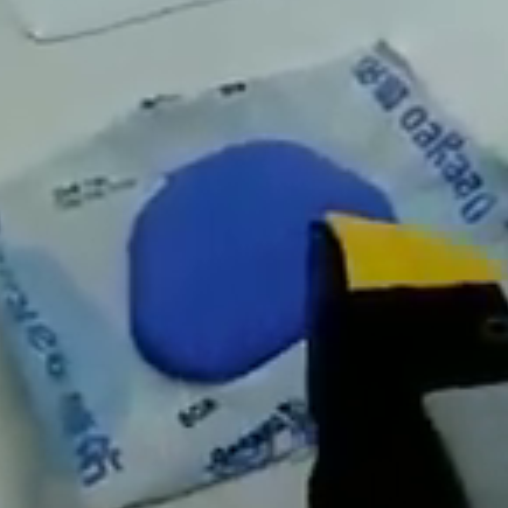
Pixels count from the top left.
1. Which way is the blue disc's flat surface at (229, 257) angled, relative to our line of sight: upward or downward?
Up
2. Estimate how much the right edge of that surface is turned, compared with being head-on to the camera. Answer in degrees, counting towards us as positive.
-27
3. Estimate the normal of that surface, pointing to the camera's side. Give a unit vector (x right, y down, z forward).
(0.45, -0.36, -0.82)
